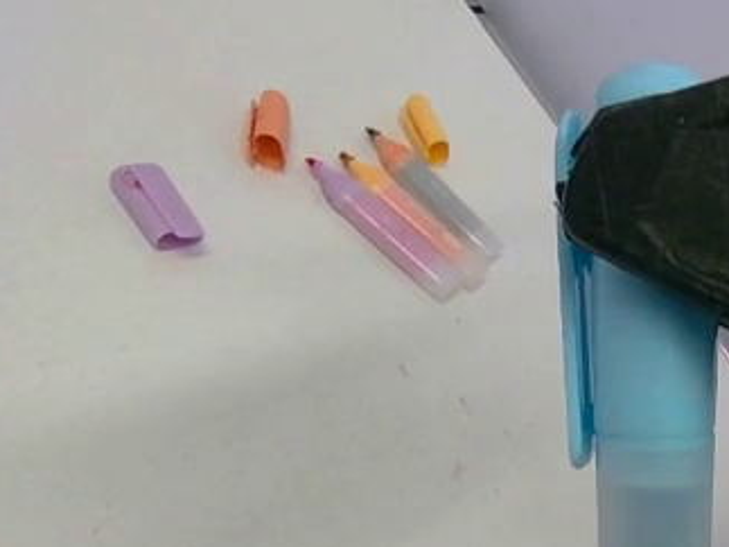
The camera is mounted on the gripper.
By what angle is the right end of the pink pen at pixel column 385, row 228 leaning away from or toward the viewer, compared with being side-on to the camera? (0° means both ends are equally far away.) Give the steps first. Ends: right column 457, row 290; left column 306, row 161
Axis, left to right (right, down, forward): [0.77, 0.63, -0.12]
Result: 8° toward
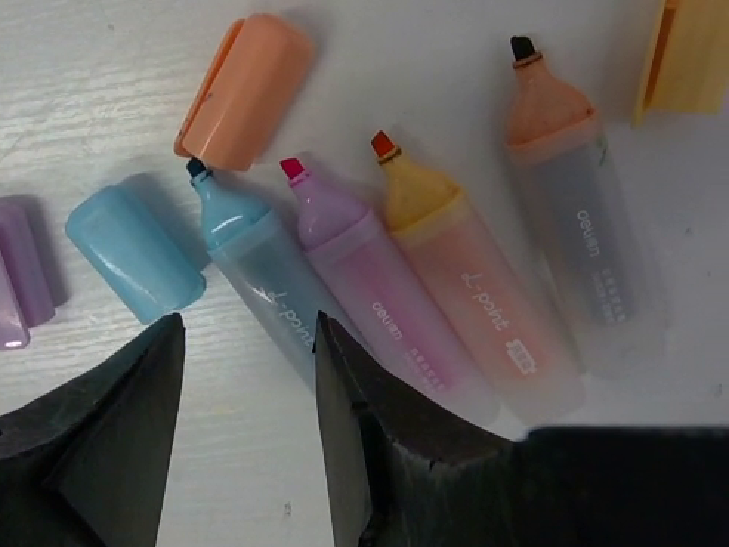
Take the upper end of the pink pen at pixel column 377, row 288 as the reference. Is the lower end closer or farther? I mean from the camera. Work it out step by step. Ends: lower column 478, row 427; upper column 283, row 160
Axis, upper to lower (right, down, forward): [0.56, 0.78, 0.29]
Result: farther
